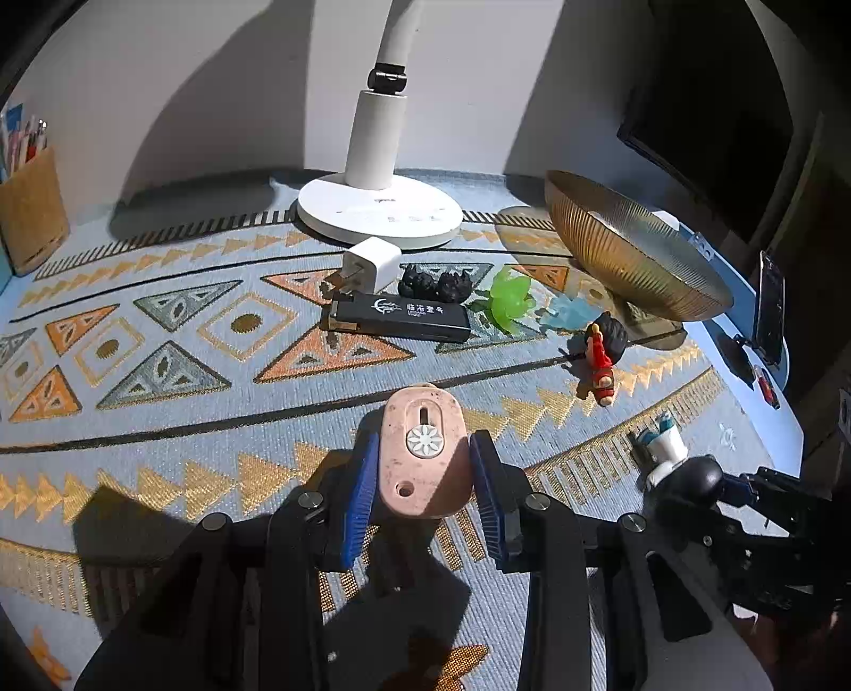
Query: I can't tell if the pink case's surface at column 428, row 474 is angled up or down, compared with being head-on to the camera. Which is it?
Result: up
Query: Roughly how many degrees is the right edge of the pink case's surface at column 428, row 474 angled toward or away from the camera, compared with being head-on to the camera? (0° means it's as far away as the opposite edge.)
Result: 3° away
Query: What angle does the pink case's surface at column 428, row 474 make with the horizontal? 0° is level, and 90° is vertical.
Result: 13°
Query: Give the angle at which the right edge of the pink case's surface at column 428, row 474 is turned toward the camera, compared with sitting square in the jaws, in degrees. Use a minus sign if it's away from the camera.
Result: -1
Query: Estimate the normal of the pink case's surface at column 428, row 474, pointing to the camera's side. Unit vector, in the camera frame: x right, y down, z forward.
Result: [0.05, -0.57, -0.82]
